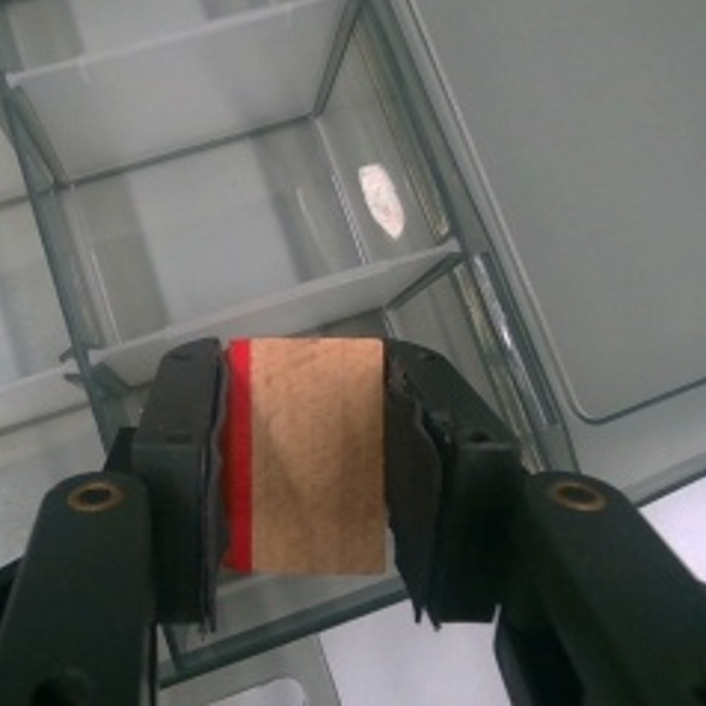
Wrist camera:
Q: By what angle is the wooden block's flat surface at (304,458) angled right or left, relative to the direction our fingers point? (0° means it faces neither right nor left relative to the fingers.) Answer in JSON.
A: {"direction": "left", "degrees": 1}
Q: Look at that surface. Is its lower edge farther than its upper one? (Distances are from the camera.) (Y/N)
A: Y
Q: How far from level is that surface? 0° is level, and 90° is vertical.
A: 13°
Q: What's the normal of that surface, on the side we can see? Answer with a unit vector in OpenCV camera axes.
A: x=0.15, y=0.08, z=-0.98
